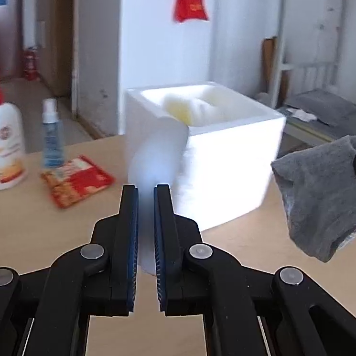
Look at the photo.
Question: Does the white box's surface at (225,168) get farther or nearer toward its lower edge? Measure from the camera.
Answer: Farther

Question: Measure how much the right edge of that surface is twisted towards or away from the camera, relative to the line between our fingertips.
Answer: Away from the camera by 24 degrees

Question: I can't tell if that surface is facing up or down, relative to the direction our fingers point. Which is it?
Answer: Down

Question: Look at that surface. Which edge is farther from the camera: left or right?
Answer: The right edge

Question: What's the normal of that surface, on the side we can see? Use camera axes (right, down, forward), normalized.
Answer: x=0.51, y=0.52, z=-0.68

